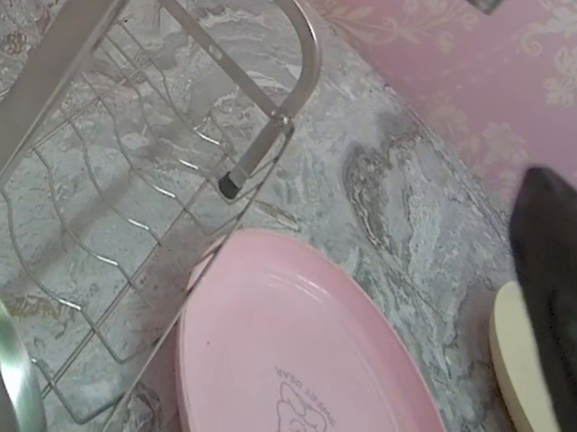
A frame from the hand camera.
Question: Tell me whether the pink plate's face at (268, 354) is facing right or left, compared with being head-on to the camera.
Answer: right

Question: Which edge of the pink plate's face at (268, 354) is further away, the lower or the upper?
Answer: upper

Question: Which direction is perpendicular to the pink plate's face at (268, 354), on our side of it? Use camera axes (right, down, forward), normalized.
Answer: x=0.59, y=-0.53, z=-0.61

